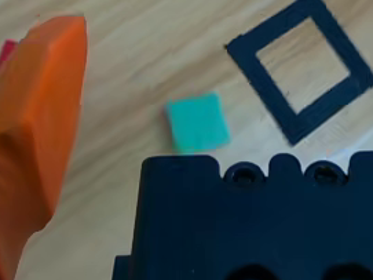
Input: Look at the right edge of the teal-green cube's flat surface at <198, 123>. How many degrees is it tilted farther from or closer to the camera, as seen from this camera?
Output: farther from the camera by 3°
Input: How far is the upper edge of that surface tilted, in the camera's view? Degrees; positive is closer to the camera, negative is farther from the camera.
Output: -8
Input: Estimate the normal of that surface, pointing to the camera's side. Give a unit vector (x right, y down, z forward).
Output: [0.04, -0.10, -0.99]
